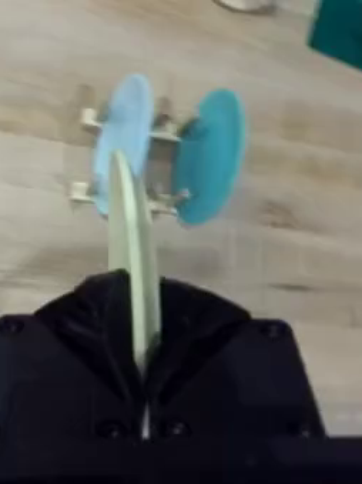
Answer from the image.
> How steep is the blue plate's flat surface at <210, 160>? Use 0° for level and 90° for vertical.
80°
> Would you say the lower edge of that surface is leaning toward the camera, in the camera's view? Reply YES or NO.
YES
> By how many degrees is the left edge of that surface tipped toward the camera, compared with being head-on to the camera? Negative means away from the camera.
-62
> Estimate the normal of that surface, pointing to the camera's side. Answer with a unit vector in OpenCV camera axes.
(-0.88, -0.18, -0.44)
